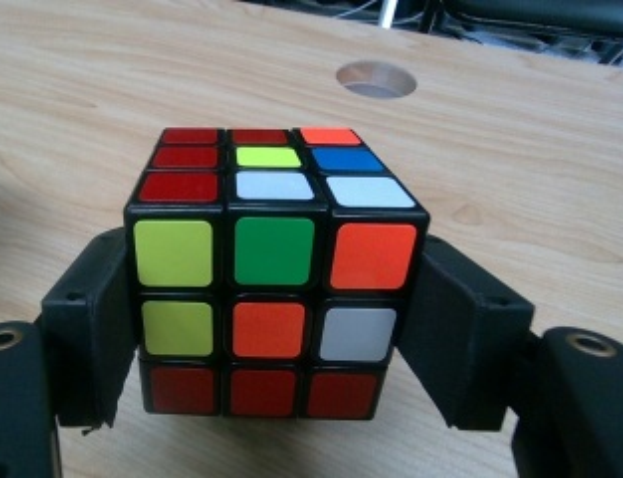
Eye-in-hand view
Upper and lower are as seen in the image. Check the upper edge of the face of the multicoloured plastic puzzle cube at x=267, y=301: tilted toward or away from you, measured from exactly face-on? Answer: toward
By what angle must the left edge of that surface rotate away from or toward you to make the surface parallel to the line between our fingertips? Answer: turn it 2° toward me
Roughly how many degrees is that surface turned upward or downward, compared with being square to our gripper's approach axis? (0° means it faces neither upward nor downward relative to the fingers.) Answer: 8° down
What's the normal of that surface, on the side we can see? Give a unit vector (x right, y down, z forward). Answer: x=0.16, y=0.44, z=-0.89
